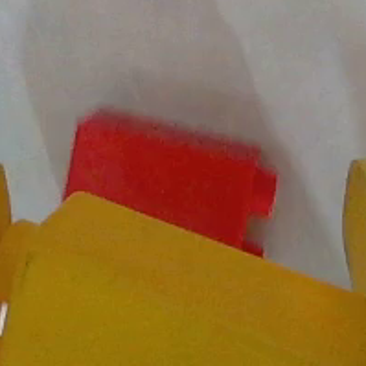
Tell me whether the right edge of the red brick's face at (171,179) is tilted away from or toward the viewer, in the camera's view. toward the viewer
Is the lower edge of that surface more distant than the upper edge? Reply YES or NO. YES
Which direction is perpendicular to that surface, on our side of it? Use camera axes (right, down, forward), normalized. [-0.19, 0.27, -0.94]
